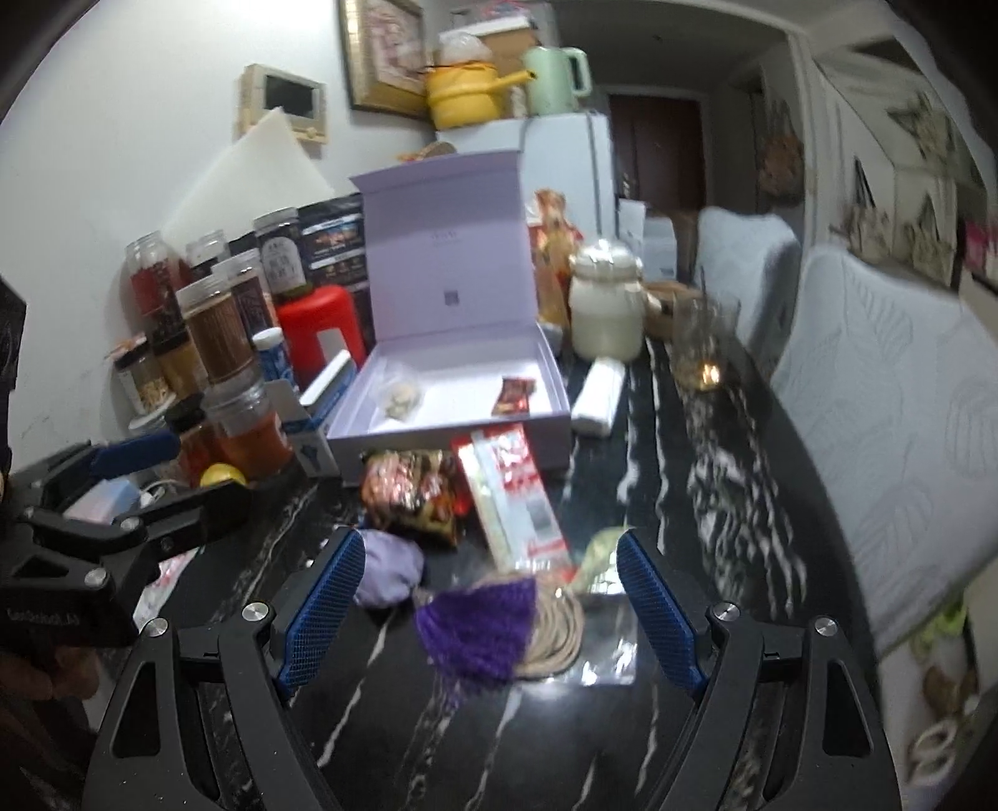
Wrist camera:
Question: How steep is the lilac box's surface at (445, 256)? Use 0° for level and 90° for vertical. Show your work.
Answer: Normal (right, down, forward): x=-0.01, y=0.19, z=-0.98
Up: x=-0.10, y=-0.83, z=-0.55
Result: 68 degrees

